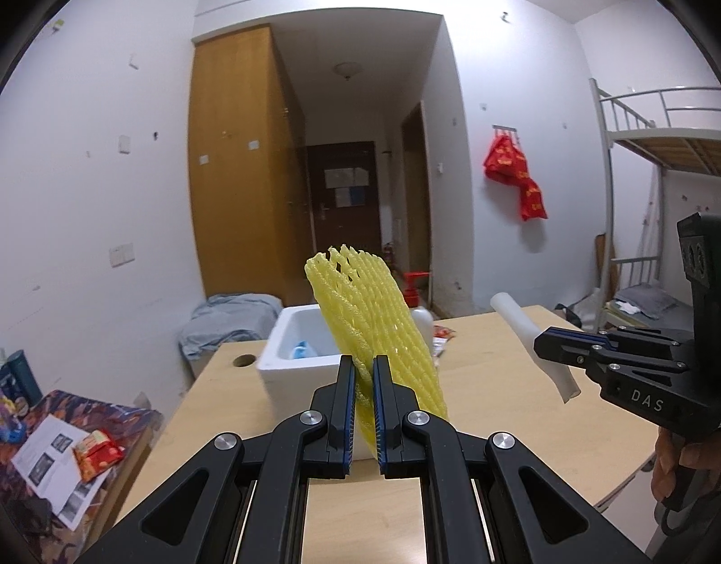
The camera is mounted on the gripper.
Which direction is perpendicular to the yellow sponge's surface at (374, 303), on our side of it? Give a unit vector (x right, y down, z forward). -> (0.59, -0.51, -0.62)
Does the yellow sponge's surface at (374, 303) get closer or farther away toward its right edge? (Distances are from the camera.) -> Farther away.
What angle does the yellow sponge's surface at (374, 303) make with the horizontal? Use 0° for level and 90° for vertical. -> 52°.
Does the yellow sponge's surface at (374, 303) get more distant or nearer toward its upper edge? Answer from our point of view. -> More distant.
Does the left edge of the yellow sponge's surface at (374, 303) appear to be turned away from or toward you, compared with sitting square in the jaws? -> Toward me.
